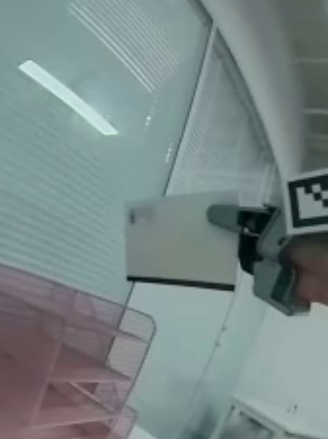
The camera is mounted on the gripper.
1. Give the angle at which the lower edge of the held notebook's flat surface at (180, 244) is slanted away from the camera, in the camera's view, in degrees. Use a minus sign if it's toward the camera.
-8
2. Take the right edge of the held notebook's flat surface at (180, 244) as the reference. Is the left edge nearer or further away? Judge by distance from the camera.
further away
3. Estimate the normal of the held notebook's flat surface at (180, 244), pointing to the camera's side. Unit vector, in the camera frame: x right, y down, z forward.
[-0.53, -0.17, -0.83]
